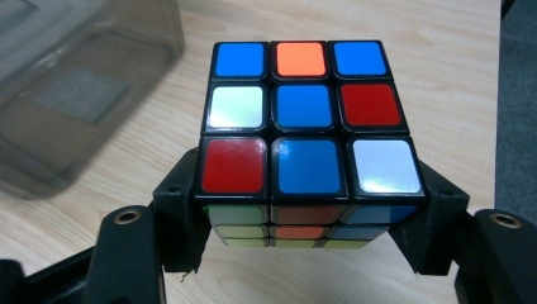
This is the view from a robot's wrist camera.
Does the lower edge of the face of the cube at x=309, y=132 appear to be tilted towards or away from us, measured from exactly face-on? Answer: towards
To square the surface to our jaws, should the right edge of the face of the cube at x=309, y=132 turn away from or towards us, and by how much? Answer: turn it away from us by 2 degrees
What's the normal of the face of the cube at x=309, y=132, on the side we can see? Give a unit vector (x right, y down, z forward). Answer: (-0.02, -0.47, -0.88)
